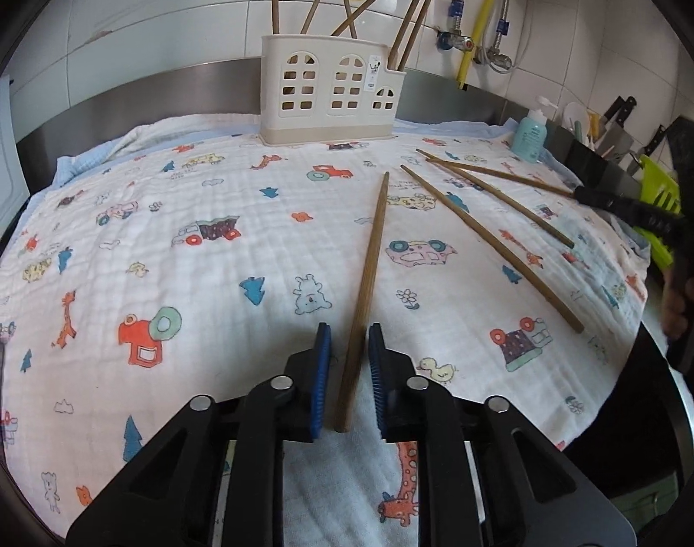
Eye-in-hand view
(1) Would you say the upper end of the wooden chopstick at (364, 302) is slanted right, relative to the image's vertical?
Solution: yes
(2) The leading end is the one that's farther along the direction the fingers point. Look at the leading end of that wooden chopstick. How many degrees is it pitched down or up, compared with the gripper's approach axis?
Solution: 29 deg up
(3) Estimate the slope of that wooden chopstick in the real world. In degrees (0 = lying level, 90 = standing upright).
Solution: 0 deg
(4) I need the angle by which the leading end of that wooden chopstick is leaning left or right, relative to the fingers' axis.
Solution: 12 deg right
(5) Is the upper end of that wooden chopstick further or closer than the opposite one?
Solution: further
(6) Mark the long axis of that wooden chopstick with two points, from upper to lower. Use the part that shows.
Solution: (386, 171) and (338, 431)
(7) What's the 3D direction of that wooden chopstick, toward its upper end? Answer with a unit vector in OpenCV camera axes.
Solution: (0.19, -0.71, 0.68)
